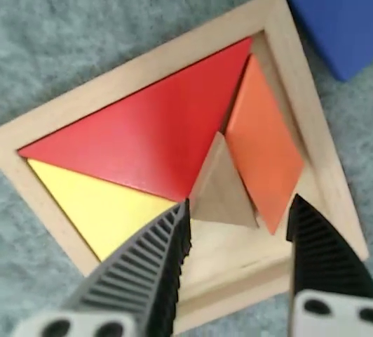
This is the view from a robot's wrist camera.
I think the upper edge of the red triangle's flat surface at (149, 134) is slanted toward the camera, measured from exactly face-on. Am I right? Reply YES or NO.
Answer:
YES
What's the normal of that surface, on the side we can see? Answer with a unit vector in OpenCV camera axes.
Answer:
(-0.06, 0.41, -0.91)
